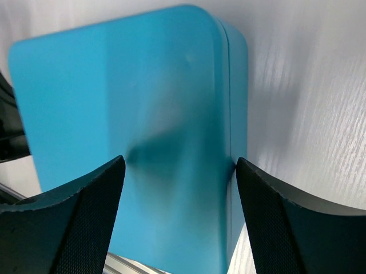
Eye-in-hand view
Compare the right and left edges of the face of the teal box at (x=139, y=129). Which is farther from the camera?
The left edge.
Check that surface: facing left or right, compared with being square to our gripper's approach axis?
Left.
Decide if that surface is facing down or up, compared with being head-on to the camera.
Down.
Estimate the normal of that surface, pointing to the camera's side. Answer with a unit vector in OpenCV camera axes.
[-0.42, 0.26, -0.87]
